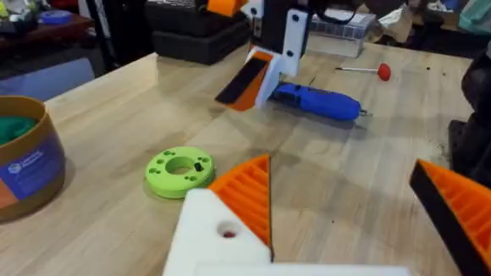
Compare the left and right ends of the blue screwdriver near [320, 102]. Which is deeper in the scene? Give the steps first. Ends: left [272, 89]; right [369, 115]
Axis, right to left (right, down, forward): [-0.85, -0.29, 0.44]
Result: Left.
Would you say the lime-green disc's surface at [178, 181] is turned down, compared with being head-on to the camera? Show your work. Normal (right, down, forward): [-0.02, -0.82, -0.58]
Result: No.
